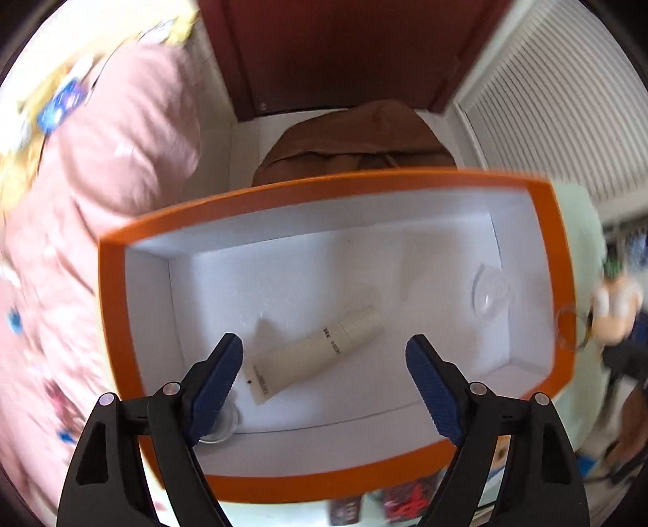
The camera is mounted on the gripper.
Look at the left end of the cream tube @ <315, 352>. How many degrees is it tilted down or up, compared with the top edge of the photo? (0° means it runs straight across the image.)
Down by 27 degrees
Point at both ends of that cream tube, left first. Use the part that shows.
<246, 384> and <381, 315>
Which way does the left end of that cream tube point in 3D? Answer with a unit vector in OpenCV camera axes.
(-0.88, 0.45, -0.12)
